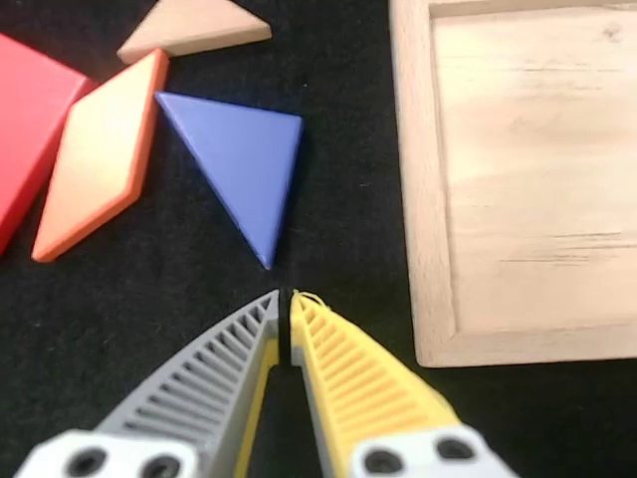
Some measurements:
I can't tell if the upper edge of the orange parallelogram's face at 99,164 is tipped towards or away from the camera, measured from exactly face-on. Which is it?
Away from the camera
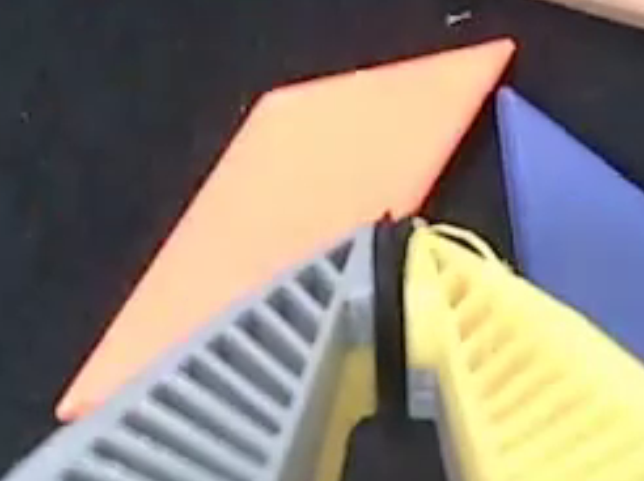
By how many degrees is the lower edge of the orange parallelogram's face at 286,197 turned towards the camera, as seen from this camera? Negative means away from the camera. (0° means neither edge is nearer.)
6
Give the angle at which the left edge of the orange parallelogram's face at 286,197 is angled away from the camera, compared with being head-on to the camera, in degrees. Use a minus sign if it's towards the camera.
3
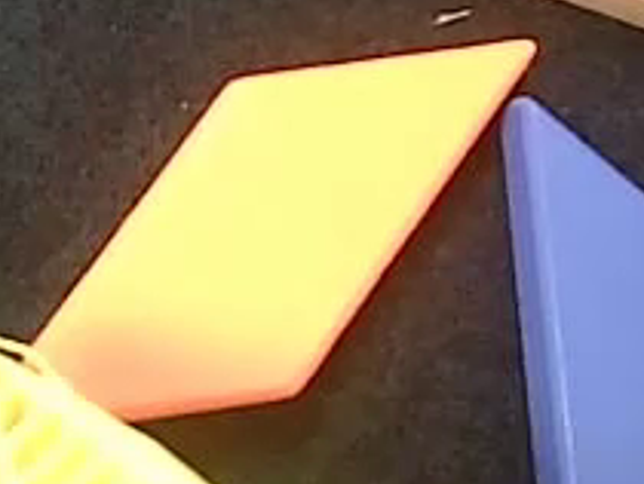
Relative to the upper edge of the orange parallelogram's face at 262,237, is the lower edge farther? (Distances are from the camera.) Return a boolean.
False
